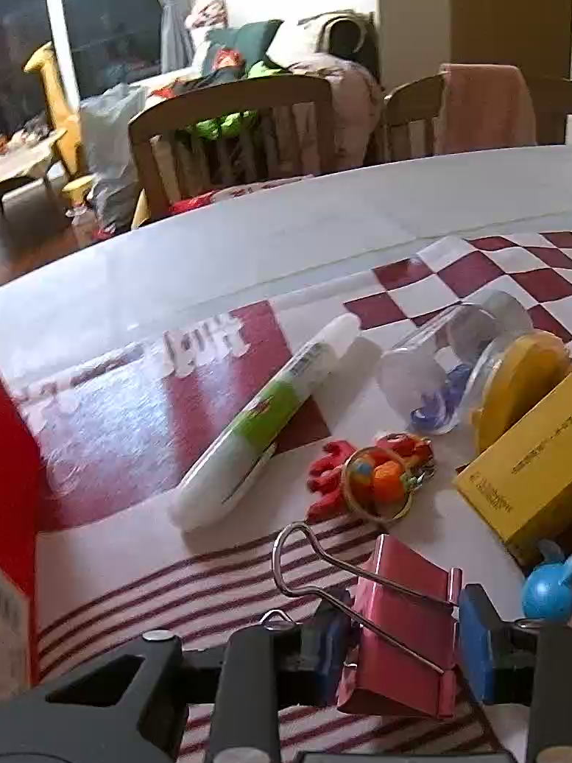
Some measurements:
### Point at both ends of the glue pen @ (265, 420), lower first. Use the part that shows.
(182, 530) and (353, 313)

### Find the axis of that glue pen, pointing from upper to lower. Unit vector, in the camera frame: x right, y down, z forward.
(-0.51, 0.62, -0.60)

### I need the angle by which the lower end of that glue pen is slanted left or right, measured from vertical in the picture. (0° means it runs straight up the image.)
38° left

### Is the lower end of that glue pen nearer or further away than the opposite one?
Nearer

